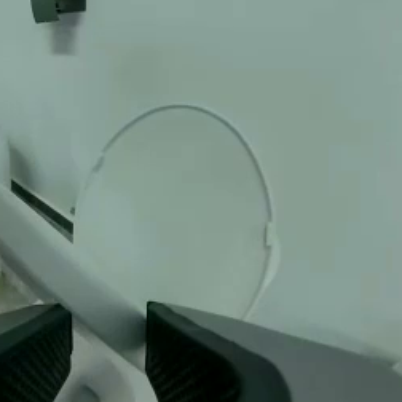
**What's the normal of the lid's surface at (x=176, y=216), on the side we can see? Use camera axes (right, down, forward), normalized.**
x=-0.31, y=0.22, z=-0.92

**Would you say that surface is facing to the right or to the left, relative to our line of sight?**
Left

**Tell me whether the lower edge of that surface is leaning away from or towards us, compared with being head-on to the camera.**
Away

